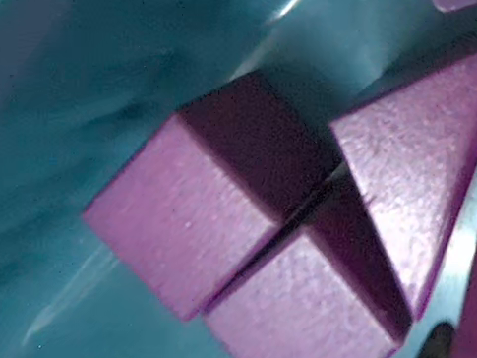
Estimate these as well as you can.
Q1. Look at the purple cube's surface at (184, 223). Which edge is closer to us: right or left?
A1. Right

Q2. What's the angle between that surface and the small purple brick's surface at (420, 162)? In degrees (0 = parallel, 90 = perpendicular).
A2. 3 degrees

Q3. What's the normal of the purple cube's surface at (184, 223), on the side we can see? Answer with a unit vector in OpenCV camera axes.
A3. (-0.47, 0.36, -0.81)

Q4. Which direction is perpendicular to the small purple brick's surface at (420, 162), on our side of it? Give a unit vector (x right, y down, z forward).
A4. (-0.44, 0.33, -0.84)

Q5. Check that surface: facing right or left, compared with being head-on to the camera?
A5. Left

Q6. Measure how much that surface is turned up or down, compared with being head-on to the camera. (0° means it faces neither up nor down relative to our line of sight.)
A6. 20 degrees down

